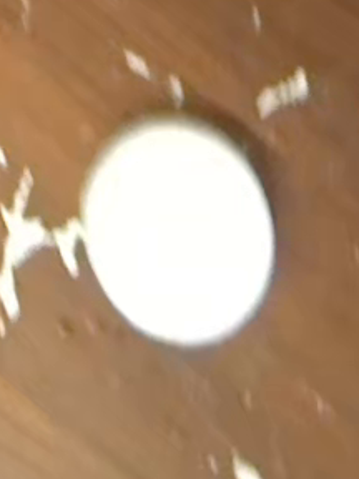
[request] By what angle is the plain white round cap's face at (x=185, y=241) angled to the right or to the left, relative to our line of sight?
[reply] to the right by 8°
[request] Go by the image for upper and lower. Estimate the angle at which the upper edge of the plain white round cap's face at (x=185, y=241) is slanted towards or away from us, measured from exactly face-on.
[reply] towards us by 6°
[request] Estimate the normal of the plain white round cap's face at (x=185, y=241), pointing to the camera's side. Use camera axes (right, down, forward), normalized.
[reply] [0.13, 0.11, -0.99]
